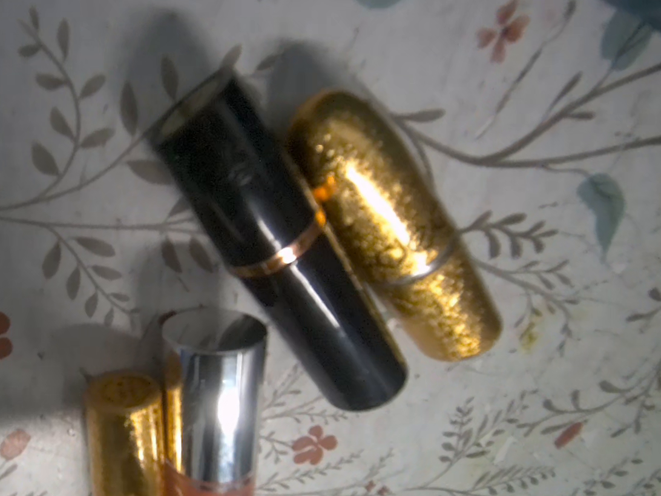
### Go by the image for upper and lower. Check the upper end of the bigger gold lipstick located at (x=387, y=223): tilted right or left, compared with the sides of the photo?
left

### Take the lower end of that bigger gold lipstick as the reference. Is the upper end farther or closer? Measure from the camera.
closer

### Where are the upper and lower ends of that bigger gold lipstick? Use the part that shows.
(x=305, y=103) and (x=477, y=355)

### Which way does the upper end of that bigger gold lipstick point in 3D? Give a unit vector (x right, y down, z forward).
(-0.49, -0.67, -0.55)

